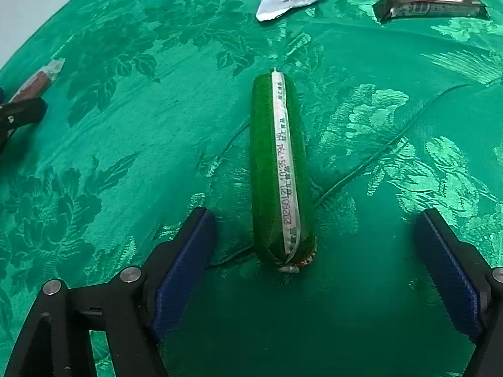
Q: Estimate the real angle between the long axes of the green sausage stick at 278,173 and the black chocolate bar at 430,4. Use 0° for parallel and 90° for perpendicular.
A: 86°
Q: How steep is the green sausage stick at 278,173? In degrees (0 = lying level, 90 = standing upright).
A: 1°
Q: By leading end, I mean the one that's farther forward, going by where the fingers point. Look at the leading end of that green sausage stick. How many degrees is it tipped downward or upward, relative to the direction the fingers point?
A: 39° up
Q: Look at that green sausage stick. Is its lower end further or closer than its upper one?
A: closer
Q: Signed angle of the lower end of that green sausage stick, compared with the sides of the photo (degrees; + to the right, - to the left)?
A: 4
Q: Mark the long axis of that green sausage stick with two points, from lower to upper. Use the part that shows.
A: 287,274 and 272,71
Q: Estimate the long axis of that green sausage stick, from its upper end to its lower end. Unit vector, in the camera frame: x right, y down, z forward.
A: (0.02, 0.89, -0.45)
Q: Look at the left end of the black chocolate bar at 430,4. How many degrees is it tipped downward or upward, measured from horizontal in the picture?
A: 0°
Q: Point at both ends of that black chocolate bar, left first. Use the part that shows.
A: 373,7 and 488,6
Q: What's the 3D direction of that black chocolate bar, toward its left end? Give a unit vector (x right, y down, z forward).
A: (-0.98, 0.17, 0.13)
